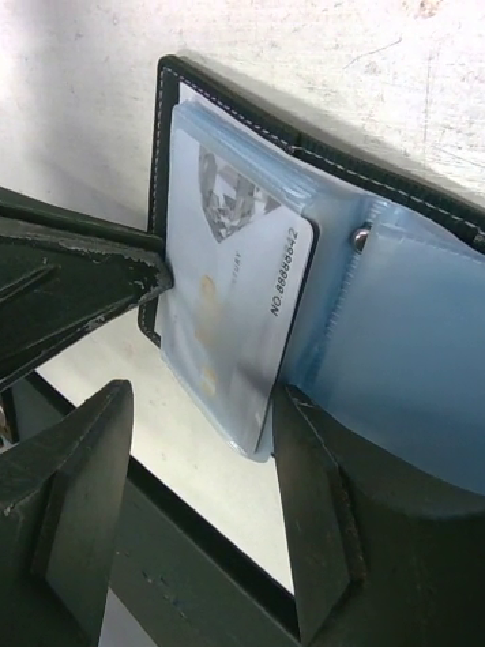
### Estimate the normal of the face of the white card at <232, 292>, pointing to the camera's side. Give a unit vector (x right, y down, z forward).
x=-0.80, y=0.28, z=-0.53

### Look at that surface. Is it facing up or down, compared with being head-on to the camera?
down

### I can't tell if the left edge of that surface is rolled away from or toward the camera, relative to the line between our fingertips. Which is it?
away from the camera

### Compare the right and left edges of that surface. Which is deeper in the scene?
the left edge

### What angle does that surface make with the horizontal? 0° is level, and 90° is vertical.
8°

